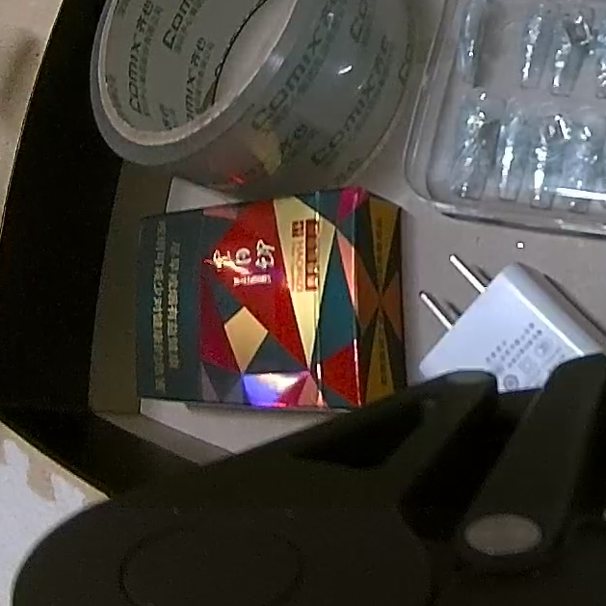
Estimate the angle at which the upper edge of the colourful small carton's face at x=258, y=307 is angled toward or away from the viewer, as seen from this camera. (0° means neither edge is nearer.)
7° away from the viewer.
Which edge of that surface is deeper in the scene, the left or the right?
The left edge.
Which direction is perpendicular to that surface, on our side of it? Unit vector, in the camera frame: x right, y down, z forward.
[-0.59, -0.10, -0.80]
